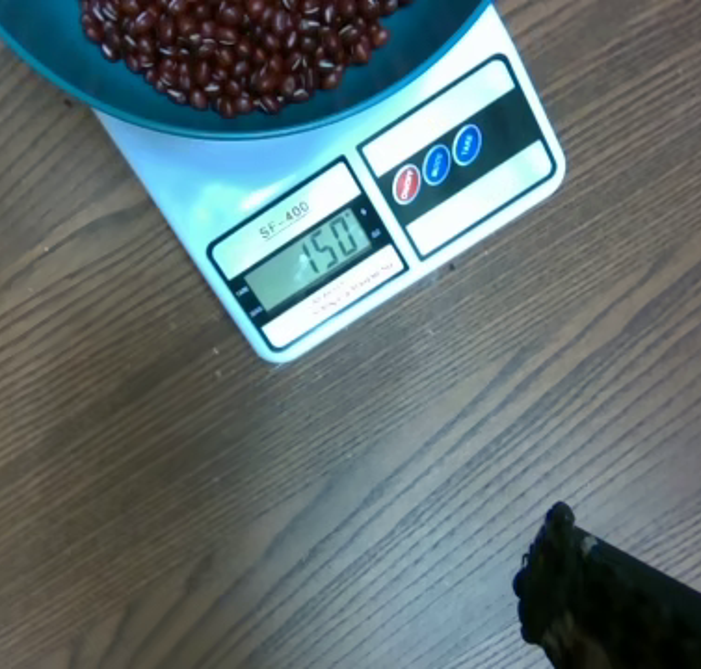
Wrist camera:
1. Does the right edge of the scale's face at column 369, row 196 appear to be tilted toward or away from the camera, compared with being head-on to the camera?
Away from the camera.
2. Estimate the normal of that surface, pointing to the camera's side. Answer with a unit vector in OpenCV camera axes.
x=0.23, y=0.26, z=-0.94
